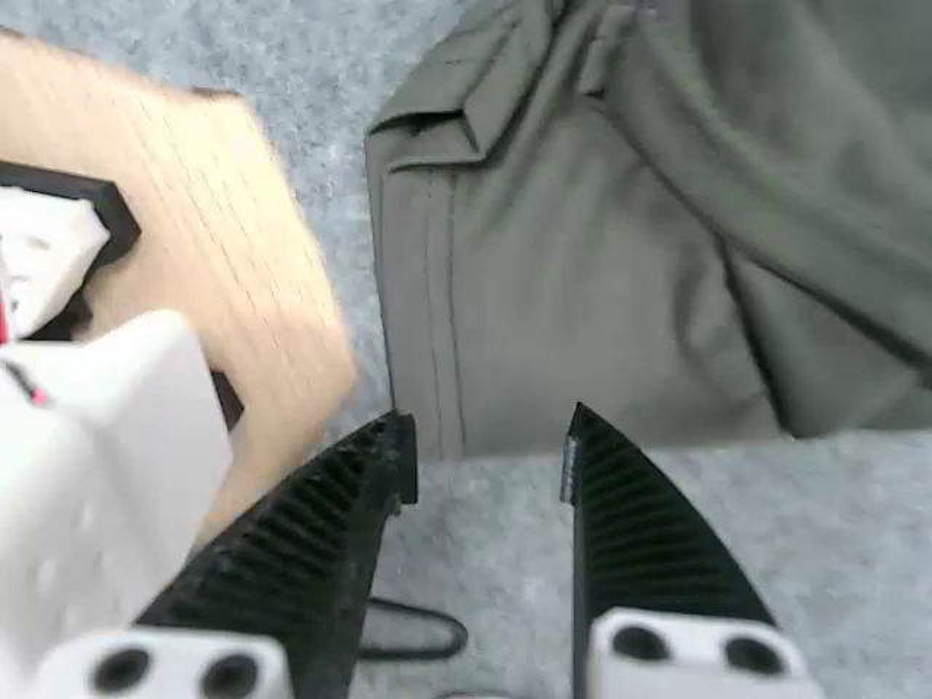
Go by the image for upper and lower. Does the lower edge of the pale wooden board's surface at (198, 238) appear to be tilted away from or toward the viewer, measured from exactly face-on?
Away.
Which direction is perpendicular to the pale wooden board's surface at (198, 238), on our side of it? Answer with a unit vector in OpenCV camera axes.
(0.01, 0.45, -0.89)
